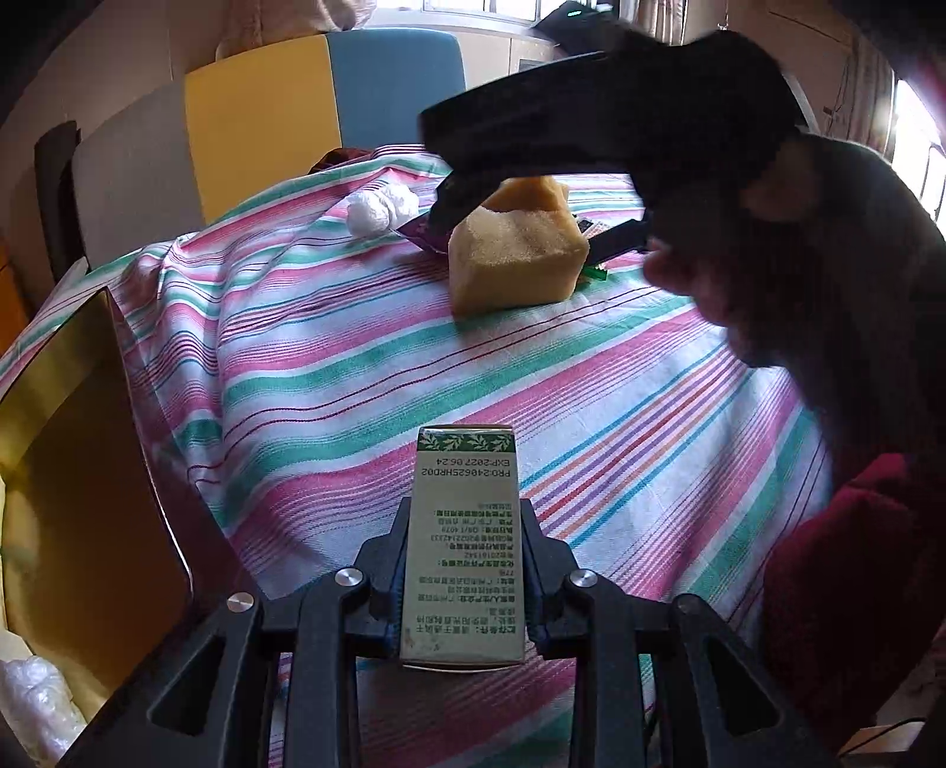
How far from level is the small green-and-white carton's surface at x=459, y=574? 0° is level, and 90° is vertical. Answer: 6°
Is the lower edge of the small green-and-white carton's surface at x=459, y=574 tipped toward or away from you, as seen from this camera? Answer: Toward
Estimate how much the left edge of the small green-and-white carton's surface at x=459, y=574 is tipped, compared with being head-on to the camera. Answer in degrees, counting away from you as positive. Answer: 3
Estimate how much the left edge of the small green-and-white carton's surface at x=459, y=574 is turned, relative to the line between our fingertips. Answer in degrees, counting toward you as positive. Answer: -3
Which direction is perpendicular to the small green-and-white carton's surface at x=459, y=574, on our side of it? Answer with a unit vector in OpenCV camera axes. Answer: [-0.02, -0.73, -0.68]
